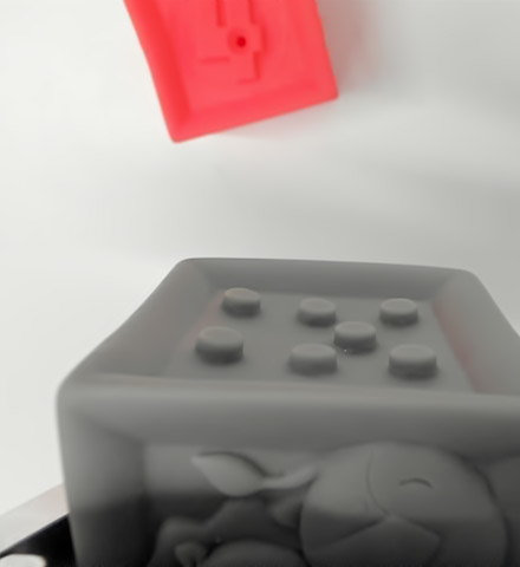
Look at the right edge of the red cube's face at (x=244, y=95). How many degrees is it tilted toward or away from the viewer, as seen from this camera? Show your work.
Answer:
Normal (right, down, forward): x=-0.07, y=0.24, z=-0.97
Result: 6° toward the viewer
